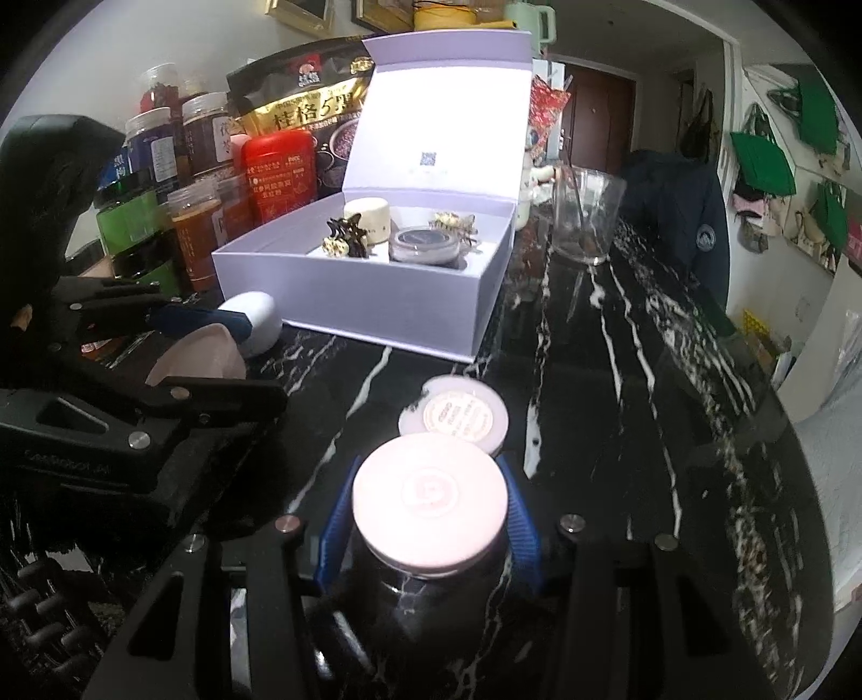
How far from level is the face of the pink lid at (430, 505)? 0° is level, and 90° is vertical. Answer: 3 deg
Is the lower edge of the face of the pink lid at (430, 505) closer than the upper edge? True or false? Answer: True
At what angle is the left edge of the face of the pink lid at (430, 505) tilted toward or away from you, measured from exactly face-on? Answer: 0 deg
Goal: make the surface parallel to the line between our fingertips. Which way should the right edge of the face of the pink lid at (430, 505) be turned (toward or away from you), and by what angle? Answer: Turn it away from me by 1 deg
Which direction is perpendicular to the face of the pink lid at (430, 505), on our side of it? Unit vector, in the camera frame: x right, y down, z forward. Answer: [-0.01, -0.75, -0.66]
